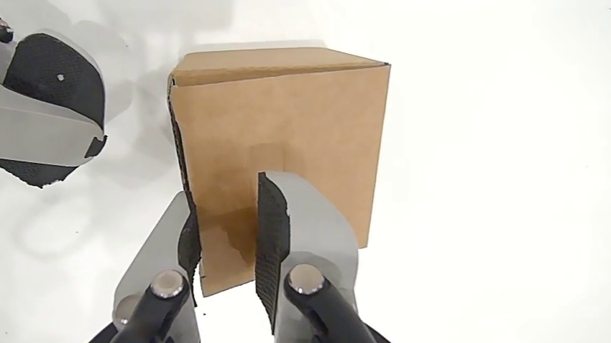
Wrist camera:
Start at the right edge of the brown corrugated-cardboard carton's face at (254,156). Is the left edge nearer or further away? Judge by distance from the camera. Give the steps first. Normal (right, down, forward): [0.37, 0.38, -0.85]
Result: Nearer
